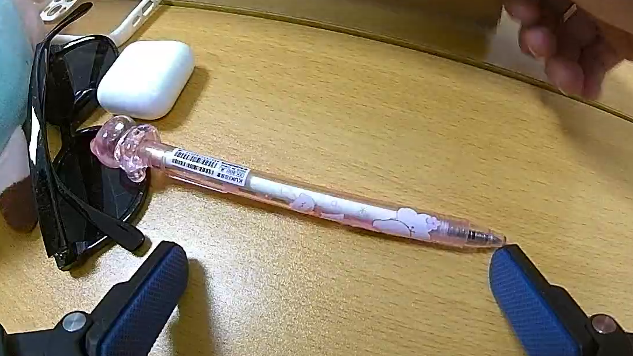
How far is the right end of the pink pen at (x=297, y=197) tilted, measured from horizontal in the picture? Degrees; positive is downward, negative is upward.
15
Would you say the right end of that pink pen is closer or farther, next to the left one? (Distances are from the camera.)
Closer.
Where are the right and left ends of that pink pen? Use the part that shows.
(x=505, y=243) and (x=93, y=135)
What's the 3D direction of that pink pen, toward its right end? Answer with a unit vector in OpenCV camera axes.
x=0.96, y=0.24, z=-0.12
